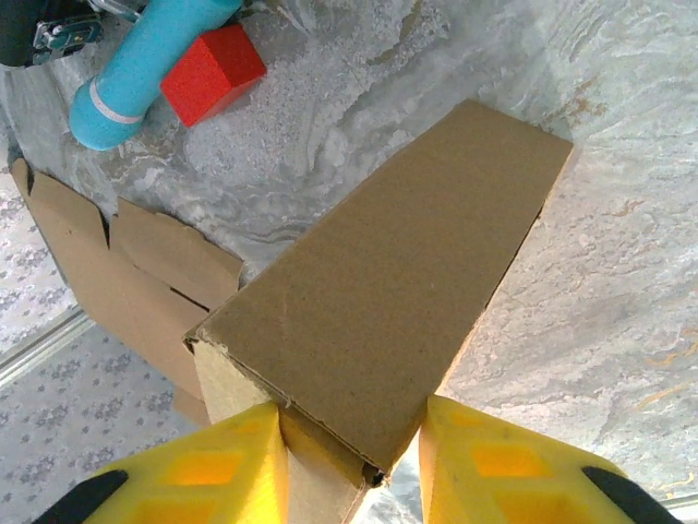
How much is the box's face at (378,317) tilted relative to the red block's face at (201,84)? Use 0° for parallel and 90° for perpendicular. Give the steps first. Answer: Normal (right, down, forward): x=0.11, y=-0.65, z=-0.75
Other normal: x=-0.53, y=0.58, z=-0.62
Result: 88 deg
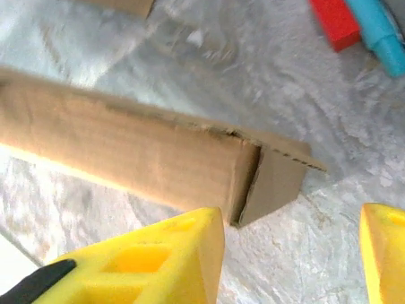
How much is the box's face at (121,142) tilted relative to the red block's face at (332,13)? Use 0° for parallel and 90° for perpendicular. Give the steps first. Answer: Normal (right, down, forward): x=-0.45, y=0.11, z=-0.89
Other normal: x=-0.43, y=-0.10, z=-0.90
Result: 12 deg
